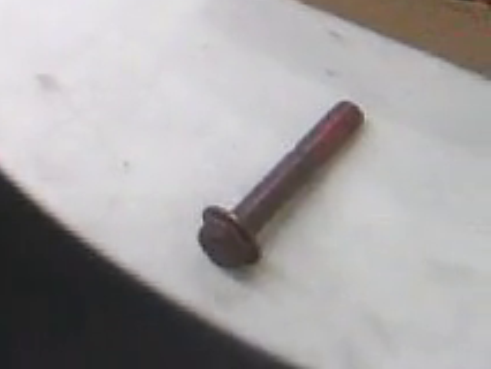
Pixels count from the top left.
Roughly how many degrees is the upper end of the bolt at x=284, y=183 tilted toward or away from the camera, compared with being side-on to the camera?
32° away
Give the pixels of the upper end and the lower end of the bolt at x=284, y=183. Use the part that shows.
x=357, y=106 and x=211, y=259
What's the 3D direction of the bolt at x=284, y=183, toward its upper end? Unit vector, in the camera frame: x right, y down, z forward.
[0.60, -0.62, 0.51]
